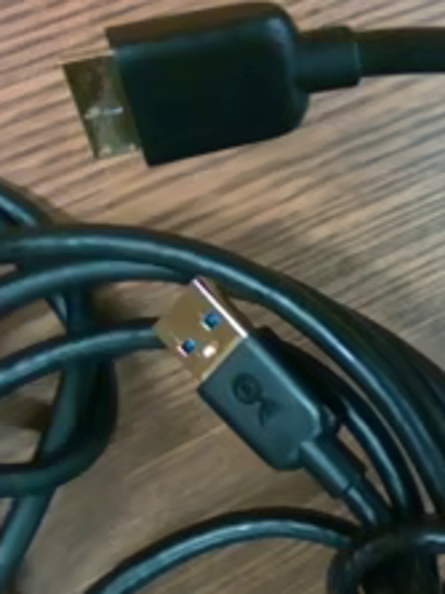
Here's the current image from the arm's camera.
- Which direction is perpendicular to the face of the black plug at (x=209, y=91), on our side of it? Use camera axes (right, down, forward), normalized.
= [0.12, 0.56, -0.82]
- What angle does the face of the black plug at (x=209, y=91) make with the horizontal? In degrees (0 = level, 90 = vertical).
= 36°
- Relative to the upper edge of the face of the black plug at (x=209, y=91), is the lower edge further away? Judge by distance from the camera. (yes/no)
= yes
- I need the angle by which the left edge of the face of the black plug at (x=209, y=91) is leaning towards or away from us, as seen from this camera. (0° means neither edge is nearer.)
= 7° towards us
